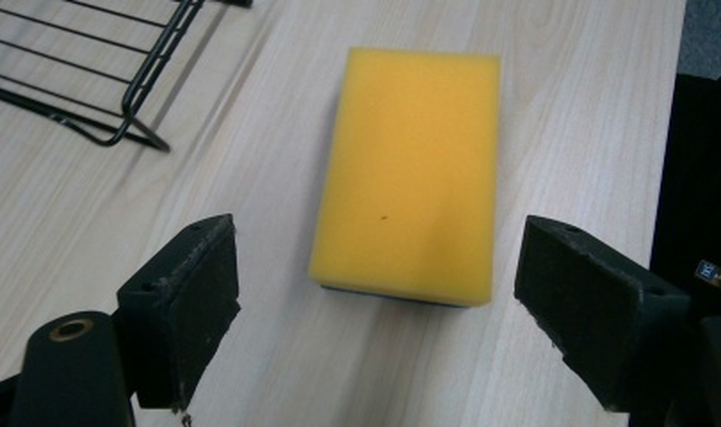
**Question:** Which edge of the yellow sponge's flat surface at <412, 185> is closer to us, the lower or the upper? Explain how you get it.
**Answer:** Normal (right, down, forward): x=-0.03, y=-0.31, z=-0.95
Result: Lower.

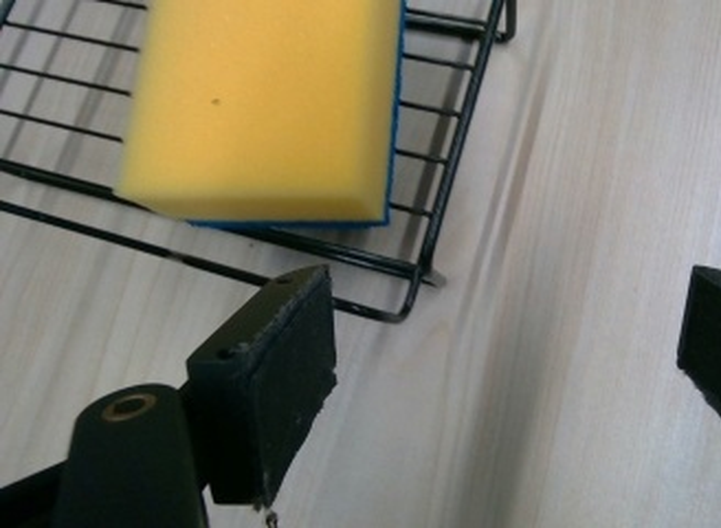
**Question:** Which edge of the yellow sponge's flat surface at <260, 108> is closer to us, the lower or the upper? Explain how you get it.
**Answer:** Normal (right, down, forward): x=-0.28, y=-0.17, z=-0.94
Result: Lower.

